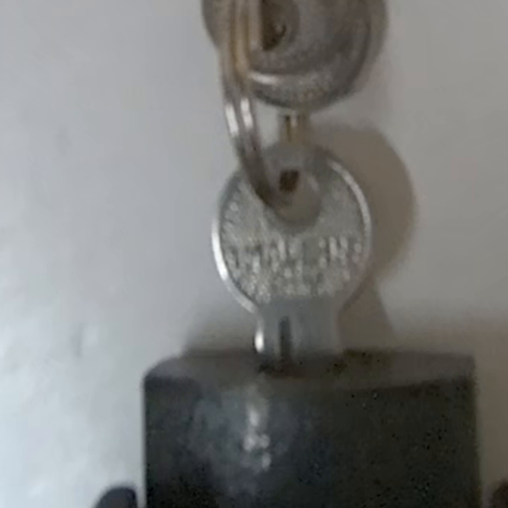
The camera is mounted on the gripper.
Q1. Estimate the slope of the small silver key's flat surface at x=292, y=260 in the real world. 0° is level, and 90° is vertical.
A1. 2°

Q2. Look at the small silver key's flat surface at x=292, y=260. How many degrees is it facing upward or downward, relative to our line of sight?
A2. down by 7°

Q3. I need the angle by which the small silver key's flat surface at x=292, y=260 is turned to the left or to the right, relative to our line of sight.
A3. left by 5°

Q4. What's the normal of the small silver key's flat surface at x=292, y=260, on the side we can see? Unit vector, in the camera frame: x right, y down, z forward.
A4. [-0.12, 0.12, -0.99]

